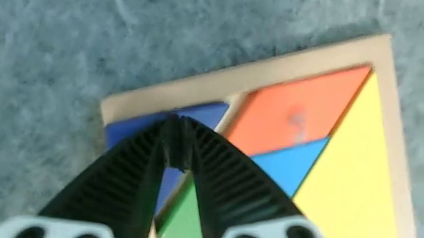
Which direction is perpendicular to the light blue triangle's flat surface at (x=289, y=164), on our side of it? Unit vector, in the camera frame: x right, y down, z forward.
x=0.20, y=0.27, z=-0.94
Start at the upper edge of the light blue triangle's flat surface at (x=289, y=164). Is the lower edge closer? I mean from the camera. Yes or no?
no
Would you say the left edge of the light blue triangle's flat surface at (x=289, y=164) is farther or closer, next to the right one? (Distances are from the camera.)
closer
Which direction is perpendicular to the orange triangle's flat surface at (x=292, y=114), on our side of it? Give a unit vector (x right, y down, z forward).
x=0.20, y=0.25, z=-0.95
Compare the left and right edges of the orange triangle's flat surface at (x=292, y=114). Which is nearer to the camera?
the left edge
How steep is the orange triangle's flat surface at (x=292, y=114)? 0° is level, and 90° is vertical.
2°
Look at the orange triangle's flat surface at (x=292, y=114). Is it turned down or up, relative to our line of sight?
down
